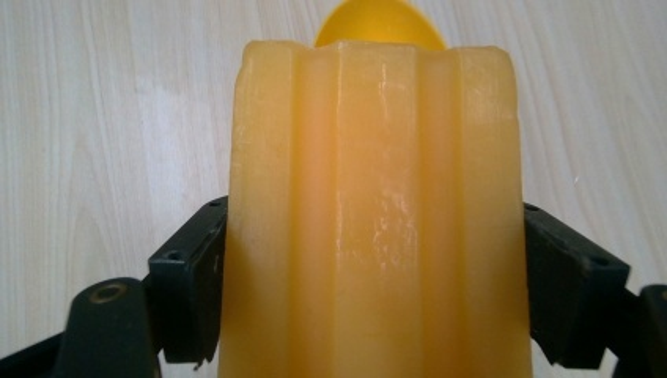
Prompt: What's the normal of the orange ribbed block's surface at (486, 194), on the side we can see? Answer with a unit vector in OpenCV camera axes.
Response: (0.01, -0.09, -1.00)

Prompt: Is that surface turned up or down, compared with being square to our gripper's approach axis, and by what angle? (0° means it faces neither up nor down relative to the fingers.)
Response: up by 23°

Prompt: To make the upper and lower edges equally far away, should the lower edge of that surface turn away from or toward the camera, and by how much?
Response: turn it away from the camera by 5°

